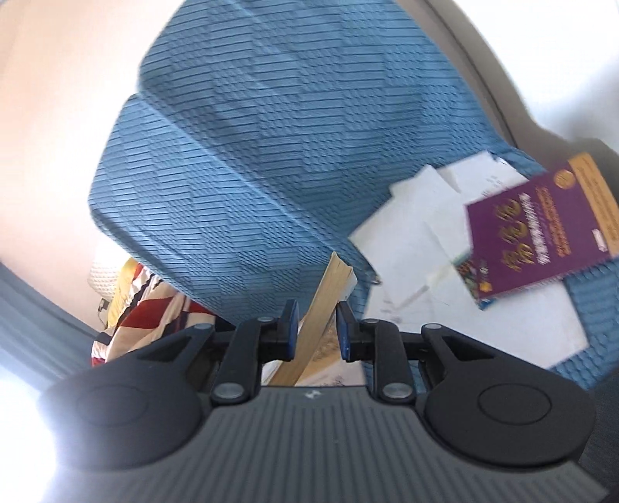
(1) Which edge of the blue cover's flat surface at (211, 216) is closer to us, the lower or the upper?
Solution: the upper edge
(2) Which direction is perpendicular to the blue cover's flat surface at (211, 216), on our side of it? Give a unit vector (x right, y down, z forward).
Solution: x=-0.07, y=0.64, z=-0.76
